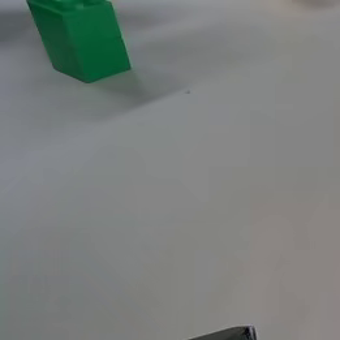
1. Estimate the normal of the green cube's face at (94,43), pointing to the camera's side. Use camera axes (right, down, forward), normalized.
x=0.66, y=0.43, z=-0.61
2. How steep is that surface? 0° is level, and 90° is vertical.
79 degrees
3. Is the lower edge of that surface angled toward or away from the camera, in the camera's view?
away
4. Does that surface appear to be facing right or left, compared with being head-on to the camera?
right
